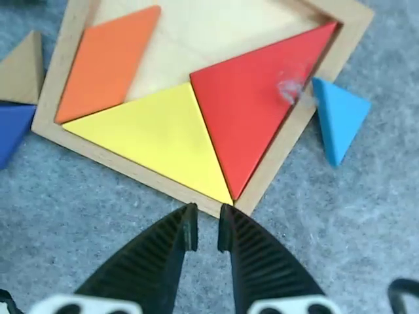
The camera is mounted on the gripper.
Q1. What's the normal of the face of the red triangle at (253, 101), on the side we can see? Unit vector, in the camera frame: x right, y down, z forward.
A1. [-0.05, 0.32, -0.95]

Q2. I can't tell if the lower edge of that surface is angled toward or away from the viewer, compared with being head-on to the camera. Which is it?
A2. away

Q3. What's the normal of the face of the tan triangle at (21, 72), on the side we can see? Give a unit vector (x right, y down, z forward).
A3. [-0.02, 0.31, -0.95]

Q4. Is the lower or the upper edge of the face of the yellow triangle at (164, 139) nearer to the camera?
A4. upper

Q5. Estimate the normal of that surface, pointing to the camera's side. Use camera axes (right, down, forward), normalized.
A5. [-0.05, 0.32, -0.95]

